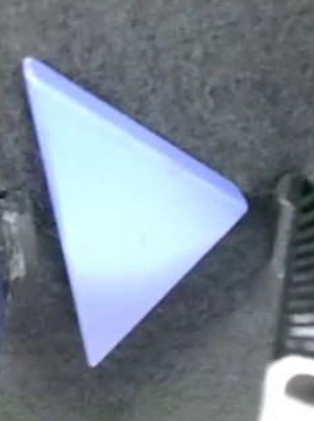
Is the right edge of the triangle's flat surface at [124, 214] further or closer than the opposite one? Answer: further
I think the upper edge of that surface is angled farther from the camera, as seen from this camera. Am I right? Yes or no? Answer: no
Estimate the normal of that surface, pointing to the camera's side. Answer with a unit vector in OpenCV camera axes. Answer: (0.17, 0.52, -0.84)
